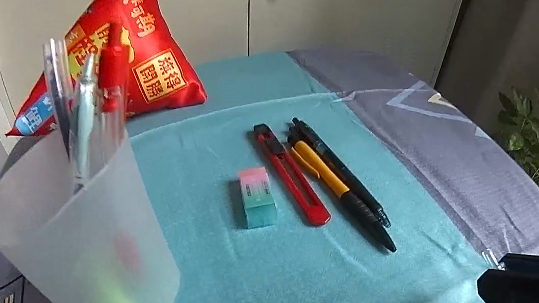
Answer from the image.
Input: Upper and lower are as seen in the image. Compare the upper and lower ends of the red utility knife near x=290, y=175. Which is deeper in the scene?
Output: The upper end.
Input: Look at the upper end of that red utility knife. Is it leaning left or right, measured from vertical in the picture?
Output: Left.
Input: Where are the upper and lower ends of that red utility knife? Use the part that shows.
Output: x=255, y=125 and x=324, y=225
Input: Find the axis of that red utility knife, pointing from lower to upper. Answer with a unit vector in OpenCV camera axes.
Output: (-0.38, -0.55, 0.74)
